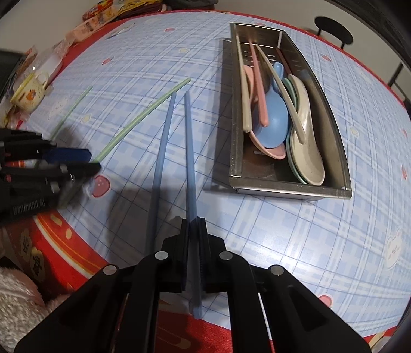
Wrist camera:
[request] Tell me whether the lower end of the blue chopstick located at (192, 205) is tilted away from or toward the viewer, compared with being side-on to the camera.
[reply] Toward the viewer.
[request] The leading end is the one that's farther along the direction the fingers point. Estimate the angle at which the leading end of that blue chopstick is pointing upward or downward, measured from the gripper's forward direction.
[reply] 56° upward.
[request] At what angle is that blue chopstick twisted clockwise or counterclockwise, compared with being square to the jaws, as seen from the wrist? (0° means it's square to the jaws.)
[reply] 3° counterclockwise.
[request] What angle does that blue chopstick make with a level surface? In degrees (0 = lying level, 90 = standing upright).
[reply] 1°.
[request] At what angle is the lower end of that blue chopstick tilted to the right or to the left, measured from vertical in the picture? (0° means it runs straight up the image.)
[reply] 3° to the right.
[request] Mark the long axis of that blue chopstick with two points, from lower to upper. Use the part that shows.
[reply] (197, 319) and (187, 90)
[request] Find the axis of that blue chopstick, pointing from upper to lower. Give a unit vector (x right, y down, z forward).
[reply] (0.07, 0.93, -0.35)
